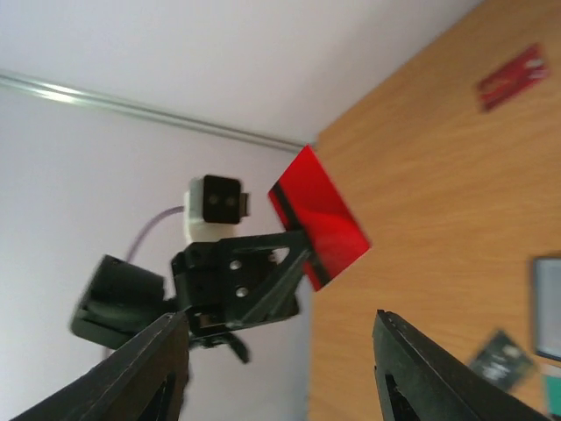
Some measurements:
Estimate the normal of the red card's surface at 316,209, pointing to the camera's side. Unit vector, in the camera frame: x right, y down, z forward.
x=-0.74, y=-0.08, z=-0.67
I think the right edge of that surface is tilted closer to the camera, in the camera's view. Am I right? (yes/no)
Yes
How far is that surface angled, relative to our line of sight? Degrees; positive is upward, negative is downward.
6
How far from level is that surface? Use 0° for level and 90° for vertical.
20°
